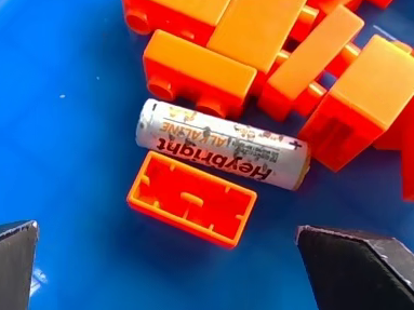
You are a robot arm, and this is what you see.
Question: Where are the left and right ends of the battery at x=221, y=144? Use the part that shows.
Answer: x=140, y=116 and x=306, y=174

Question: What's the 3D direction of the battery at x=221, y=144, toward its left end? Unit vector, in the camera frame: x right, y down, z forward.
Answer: (-0.94, -0.33, 0.00)

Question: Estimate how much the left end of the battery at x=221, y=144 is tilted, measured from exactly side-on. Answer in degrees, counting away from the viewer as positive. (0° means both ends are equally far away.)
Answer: -2

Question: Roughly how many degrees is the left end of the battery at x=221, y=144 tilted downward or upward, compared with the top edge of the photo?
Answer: 19° up

